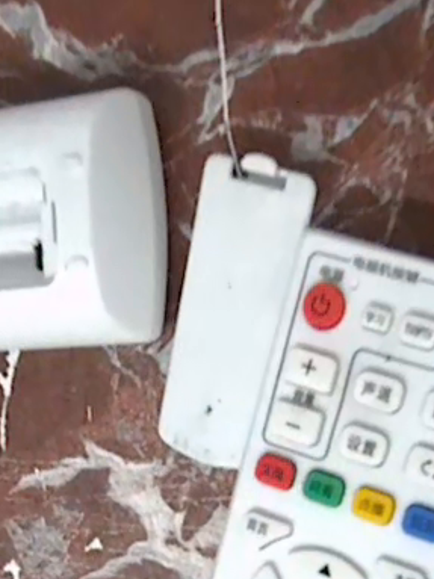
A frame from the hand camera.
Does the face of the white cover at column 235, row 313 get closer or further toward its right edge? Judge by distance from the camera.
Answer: Closer
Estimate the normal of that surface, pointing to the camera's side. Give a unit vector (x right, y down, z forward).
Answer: x=-0.38, y=0.08, z=-0.92
